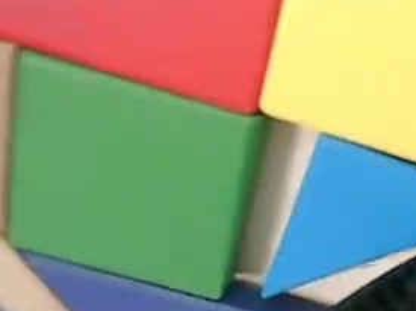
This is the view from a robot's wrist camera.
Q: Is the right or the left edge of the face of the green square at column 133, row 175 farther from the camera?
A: Left
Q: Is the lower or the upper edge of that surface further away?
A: Lower
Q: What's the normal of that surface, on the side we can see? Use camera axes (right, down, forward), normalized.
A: (-0.32, 0.42, -0.85)
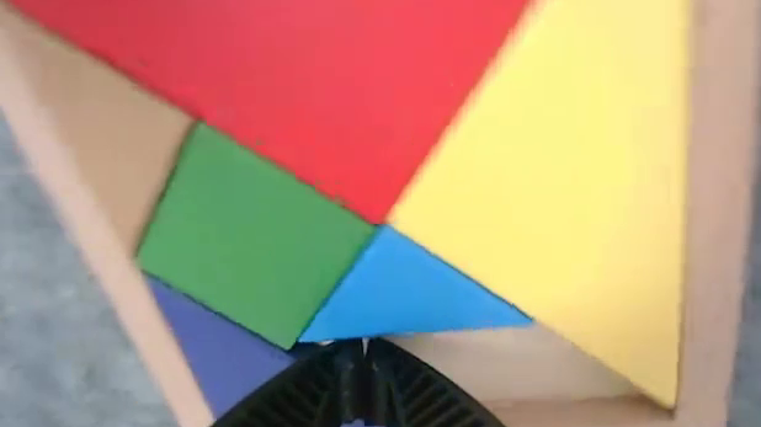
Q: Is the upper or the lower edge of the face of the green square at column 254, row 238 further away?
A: Lower
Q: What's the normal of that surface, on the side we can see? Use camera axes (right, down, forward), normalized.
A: (-0.12, 0.42, -0.90)
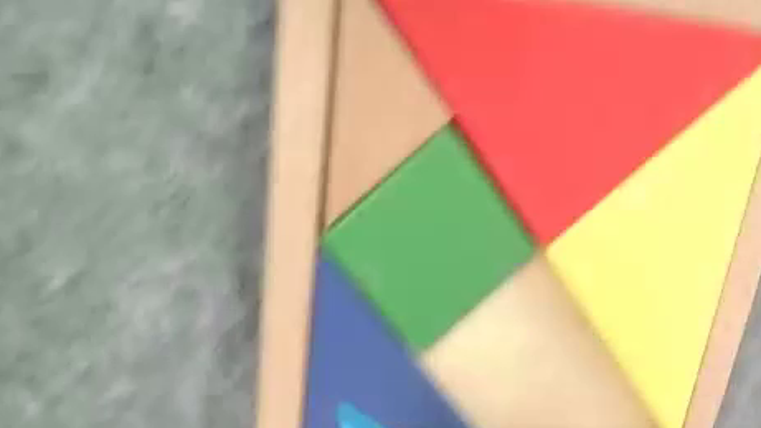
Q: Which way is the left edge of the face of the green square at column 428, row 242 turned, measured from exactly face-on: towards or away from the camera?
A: Towards
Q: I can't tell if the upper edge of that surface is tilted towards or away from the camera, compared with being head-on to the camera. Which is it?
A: Towards
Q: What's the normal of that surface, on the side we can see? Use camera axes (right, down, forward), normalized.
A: (0.27, 0.20, -0.94)
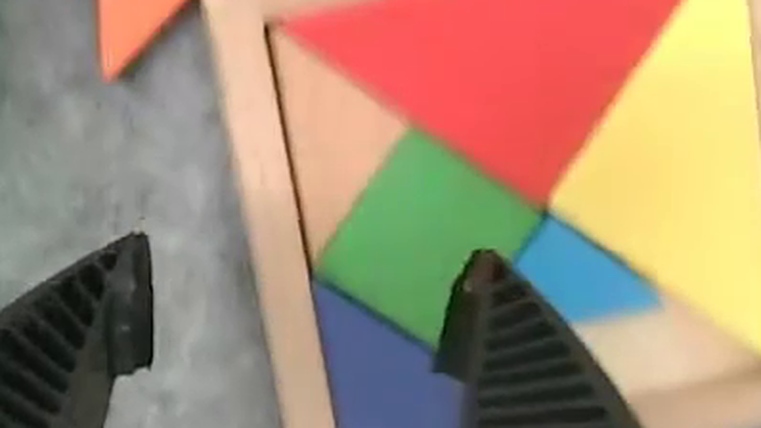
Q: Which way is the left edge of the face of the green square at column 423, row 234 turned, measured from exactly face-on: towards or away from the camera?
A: Towards
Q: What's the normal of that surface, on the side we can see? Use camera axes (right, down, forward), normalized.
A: (0.26, 0.25, -0.93)
